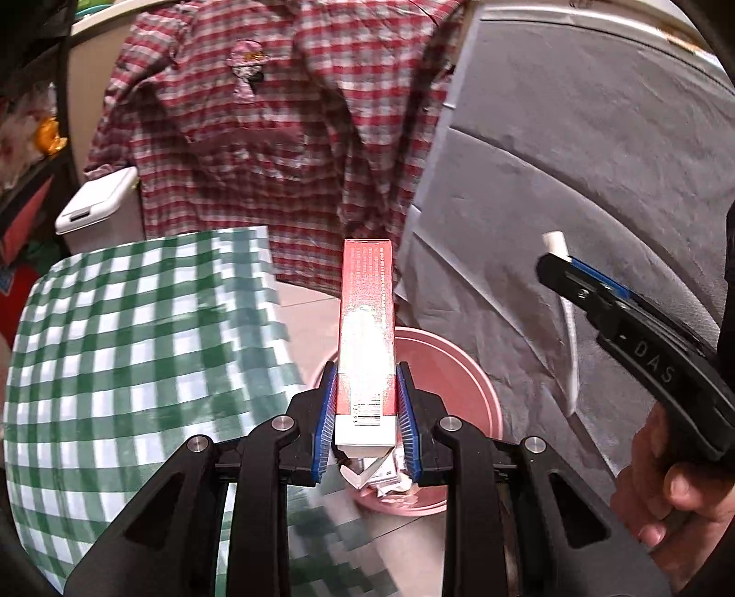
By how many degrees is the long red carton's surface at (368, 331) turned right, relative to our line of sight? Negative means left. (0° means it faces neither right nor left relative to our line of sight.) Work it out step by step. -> Normal (right, down, forward): [0.00, -0.48, -0.88]
Result: 0
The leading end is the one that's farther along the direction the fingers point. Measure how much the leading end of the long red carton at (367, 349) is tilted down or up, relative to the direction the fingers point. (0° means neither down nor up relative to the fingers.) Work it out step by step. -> Ends: upper (367, 239); lower (367, 458)
Axis, lower to upper (right, down, forward): [0.00, -0.88, 0.47]
Fingers: [-0.01, -0.26, 0.96]
Result: up by 46 deg
